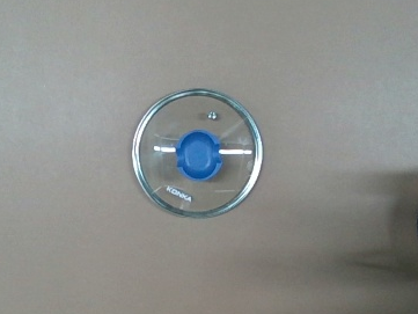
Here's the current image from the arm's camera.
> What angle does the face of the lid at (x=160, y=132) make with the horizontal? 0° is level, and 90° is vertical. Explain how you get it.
Normal (right, down, forward): [0.07, 0.02, -1.00]
Up: [0.07, 0.02, -1.00]
Result: 0 degrees
